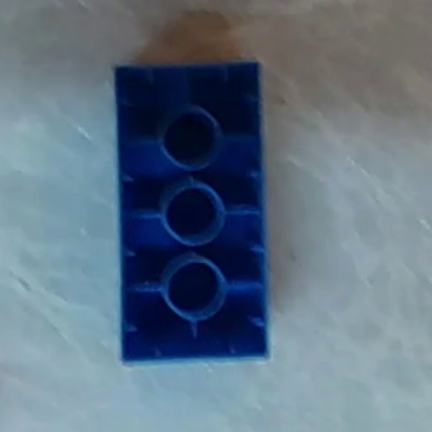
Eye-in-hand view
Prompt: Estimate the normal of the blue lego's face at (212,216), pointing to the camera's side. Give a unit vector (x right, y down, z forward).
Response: x=0.07, y=0.01, z=-1.00

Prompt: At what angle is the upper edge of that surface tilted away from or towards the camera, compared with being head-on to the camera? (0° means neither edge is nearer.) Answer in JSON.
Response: {"direction": "towards", "degrees": 1}

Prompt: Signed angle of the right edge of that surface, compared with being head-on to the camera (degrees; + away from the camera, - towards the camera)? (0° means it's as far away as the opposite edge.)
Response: 4

